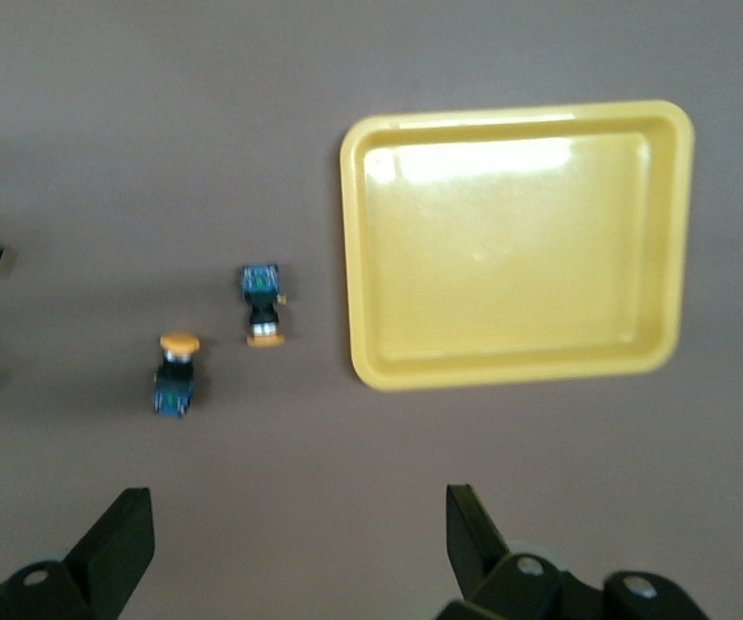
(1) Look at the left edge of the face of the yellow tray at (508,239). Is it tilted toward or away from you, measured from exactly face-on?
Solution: Toward
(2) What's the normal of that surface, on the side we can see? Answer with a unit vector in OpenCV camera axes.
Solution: [0.10, 0.19, -0.98]
